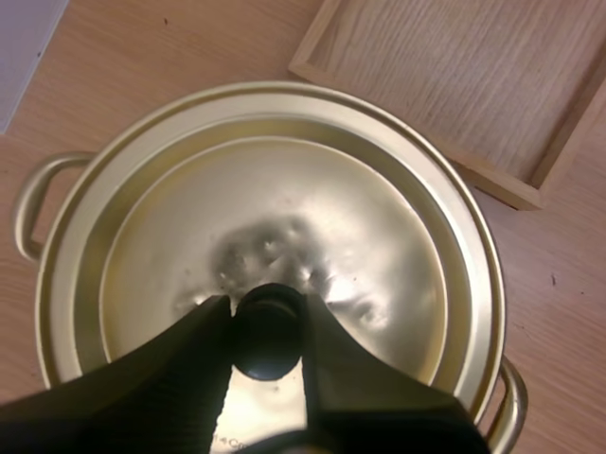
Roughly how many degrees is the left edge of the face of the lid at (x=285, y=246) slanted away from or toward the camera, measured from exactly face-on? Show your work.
Normal (right, down, forward): (-0.01, 0.04, -1.00)
Result: Away by 3 deg.
